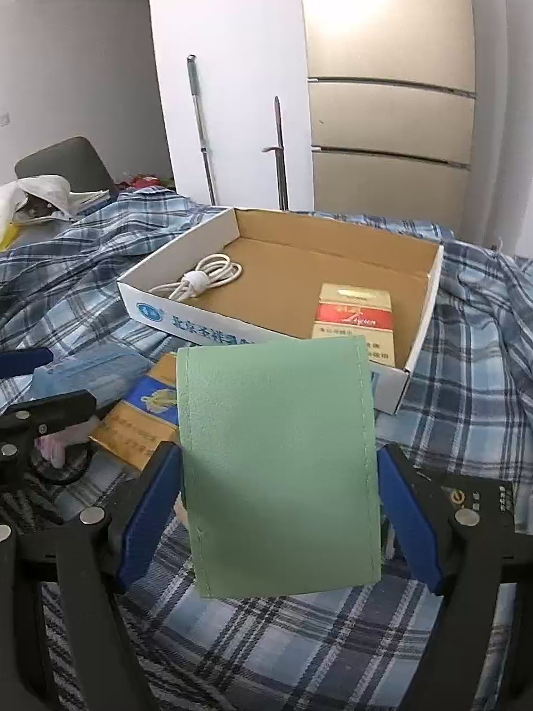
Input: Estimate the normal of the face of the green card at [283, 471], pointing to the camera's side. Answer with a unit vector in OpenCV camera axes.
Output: (-0.02, -0.23, -0.97)
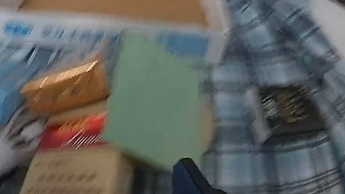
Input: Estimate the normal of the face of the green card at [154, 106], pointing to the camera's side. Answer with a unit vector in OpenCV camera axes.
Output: (0.61, -0.45, -0.65)
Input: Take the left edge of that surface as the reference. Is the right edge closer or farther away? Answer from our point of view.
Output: Farther away
